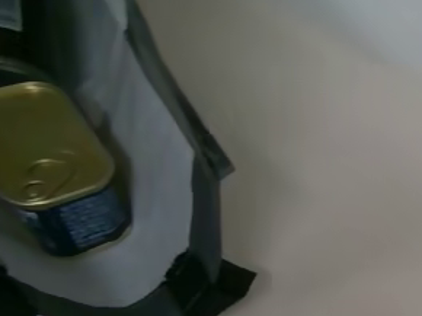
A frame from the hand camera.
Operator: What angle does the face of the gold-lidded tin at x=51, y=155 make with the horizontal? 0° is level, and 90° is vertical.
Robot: 3°.
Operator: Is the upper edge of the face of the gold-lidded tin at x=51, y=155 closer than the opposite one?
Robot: No.
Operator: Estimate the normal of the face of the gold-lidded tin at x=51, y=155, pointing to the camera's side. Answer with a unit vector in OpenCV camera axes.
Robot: (-0.06, -0.67, -0.74)
